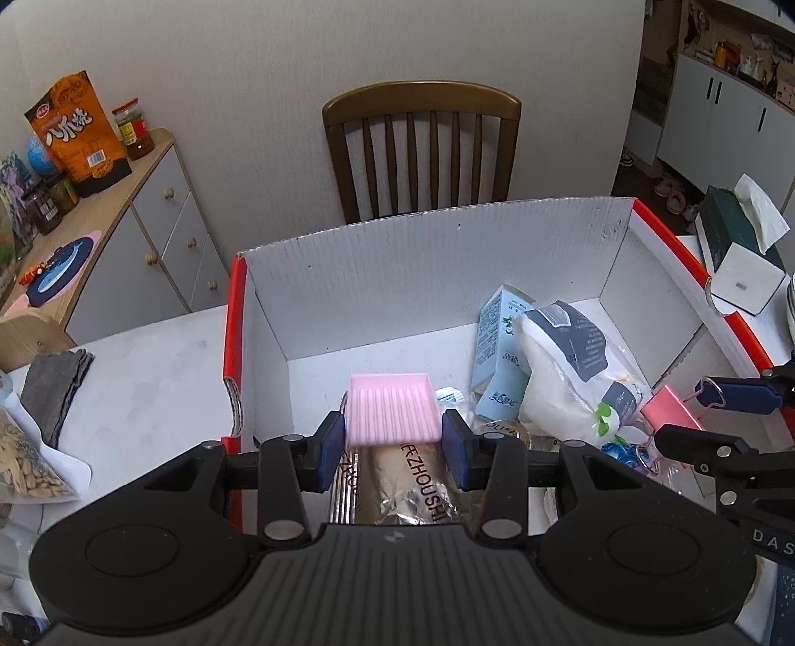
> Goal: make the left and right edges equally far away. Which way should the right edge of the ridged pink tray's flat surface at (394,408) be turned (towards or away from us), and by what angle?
Turn it 2 degrees towards us
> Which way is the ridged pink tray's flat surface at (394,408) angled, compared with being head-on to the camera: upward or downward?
Upward
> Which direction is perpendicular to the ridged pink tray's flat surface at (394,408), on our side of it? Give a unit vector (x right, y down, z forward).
(0.03, -0.64, -0.77)
